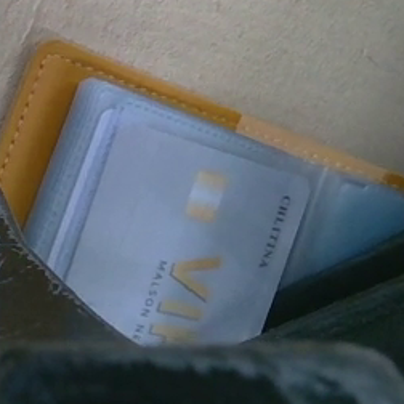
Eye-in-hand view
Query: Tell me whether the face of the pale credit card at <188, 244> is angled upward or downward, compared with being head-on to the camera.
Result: down
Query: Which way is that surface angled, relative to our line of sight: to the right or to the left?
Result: right
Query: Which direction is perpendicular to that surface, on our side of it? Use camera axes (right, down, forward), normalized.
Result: [0.49, 0.22, -0.84]
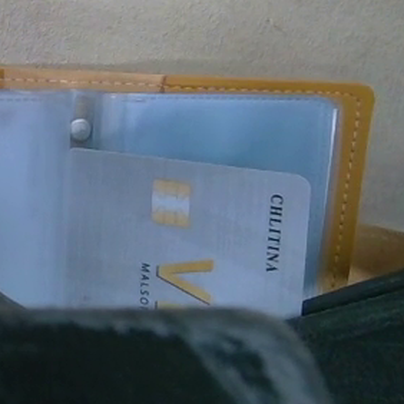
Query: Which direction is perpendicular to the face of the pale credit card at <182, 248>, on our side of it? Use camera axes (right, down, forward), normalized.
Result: [-0.42, 0.15, -0.90]
